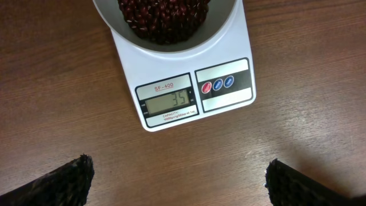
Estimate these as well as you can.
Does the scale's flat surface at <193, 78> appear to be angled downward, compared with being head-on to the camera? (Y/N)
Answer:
Y
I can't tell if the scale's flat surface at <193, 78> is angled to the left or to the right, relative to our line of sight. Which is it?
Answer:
To the right.
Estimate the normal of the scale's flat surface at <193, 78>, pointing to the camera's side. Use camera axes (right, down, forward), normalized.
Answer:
x=0.13, y=0.27, z=-0.95
